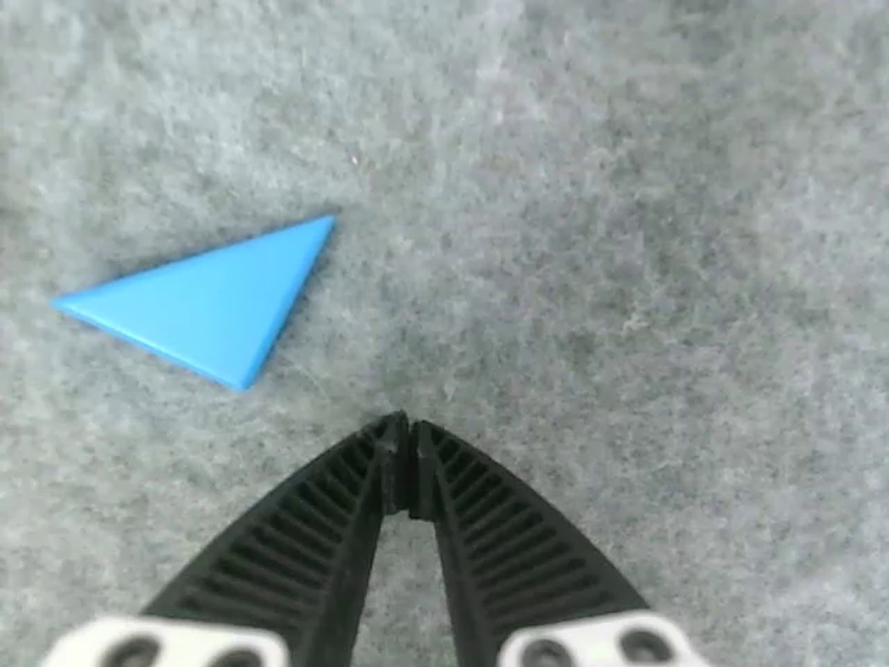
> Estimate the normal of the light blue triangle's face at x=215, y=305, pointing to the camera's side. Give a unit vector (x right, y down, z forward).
x=0.10, y=0.09, z=-0.99
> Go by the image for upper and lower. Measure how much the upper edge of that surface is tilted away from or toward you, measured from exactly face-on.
toward by 3 degrees
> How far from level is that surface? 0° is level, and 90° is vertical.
3 degrees
